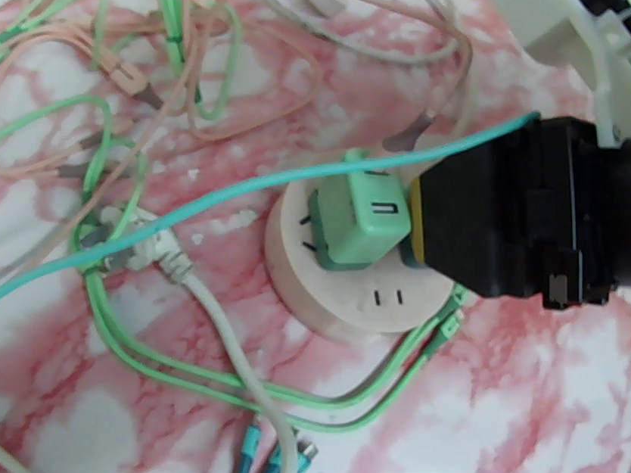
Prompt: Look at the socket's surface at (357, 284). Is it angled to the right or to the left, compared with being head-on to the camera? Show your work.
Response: Normal (right, down, forward): (0.34, -0.35, -0.87)
Result: to the right

